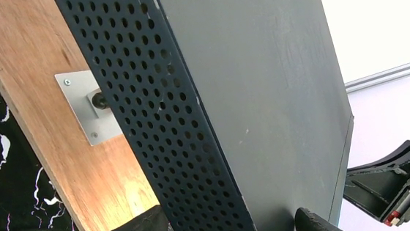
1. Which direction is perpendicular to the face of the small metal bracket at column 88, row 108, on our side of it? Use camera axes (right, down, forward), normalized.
[0.81, -0.30, -0.51]
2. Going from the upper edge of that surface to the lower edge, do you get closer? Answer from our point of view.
Yes
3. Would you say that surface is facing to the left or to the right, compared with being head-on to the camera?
To the right
